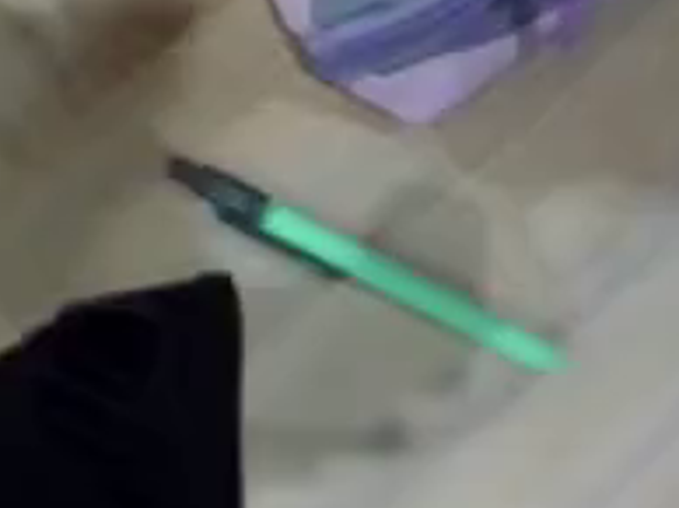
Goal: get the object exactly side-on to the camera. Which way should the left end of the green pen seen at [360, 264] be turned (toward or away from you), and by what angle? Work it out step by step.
Ends: left [166, 165]; right [561, 367]
Axis, right to left (right, down, forward): [-0.83, -0.43, -0.35]
Result: turn it 22° away from me

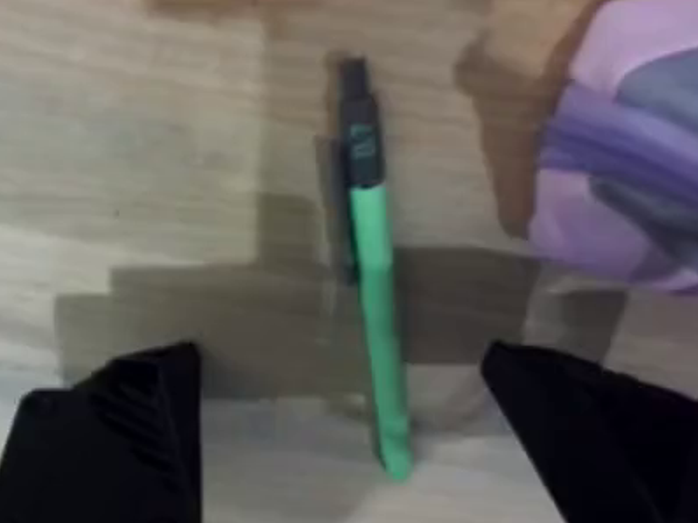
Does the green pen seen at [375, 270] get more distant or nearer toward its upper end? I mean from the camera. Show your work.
Ends: upper [350, 58]; lower [400, 478]
Axis, lower to upper (right, down, forward): [-0.13, -0.88, -0.46]
Result: nearer

